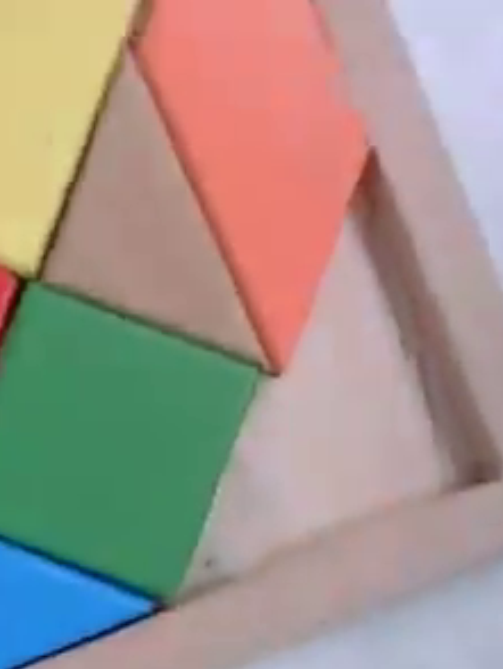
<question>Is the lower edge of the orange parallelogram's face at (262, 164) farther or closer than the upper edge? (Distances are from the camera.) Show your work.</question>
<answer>Normal (right, down, forward): (0.25, -0.13, -0.96)
Result: Closer</answer>
